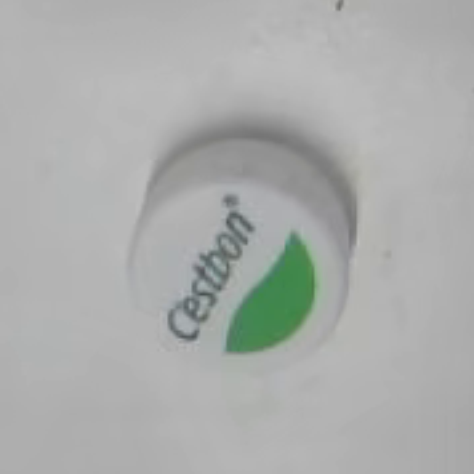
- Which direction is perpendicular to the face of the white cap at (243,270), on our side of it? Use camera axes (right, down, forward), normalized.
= (-0.20, 0.33, -0.92)
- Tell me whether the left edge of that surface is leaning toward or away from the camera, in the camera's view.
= Away
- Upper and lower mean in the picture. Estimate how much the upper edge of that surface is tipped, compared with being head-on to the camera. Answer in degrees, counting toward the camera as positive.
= 21
